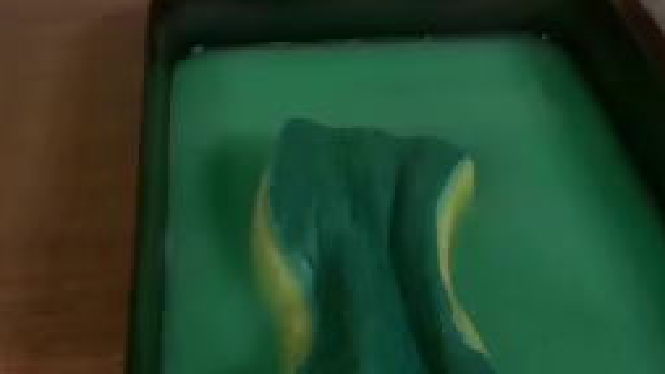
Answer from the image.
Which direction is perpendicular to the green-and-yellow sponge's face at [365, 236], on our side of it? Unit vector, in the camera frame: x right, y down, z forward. [-0.03, -0.50, -0.86]
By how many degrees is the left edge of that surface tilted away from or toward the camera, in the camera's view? 0°
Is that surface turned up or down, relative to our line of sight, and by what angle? 27° up
